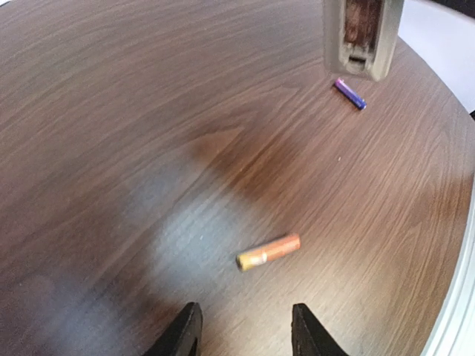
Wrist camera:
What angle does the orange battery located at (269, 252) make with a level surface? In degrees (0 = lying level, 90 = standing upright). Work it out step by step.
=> Ends: left (237, 264); right (300, 239)
Axis, right to left (right, down, forward): [-0.90, 0.23, -0.37]
Up: [0.22, -0.40, -0.89]
Result: 2 deg
